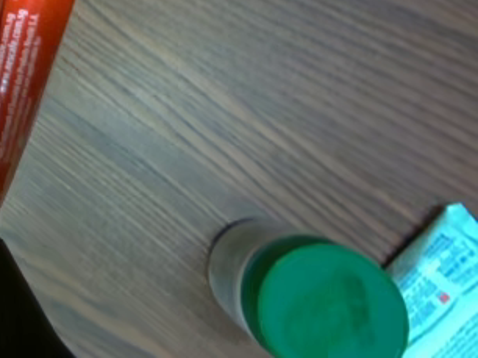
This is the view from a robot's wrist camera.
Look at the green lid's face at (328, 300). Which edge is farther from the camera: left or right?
the right edge
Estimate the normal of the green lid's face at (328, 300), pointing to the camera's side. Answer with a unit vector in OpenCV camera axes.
[0.30, 0.01, -0.95]
